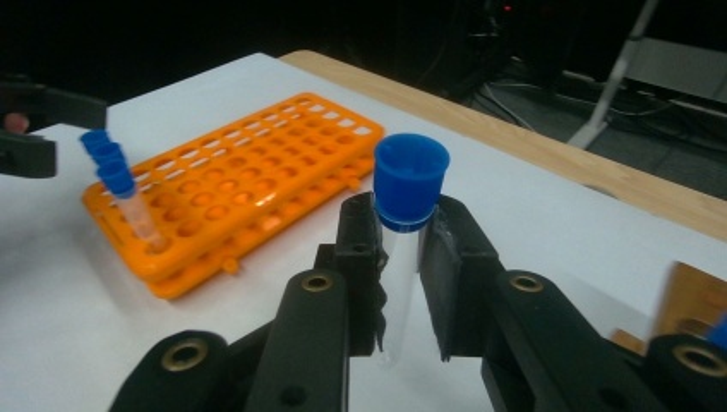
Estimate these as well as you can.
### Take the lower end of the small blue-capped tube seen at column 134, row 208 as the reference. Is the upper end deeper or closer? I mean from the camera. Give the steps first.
Ends: upper column 106, row 163; lower column 159, row 251
Axis, lower to upper (right, down, forward): [0.07, -0.66, -0.75]
Result: closer

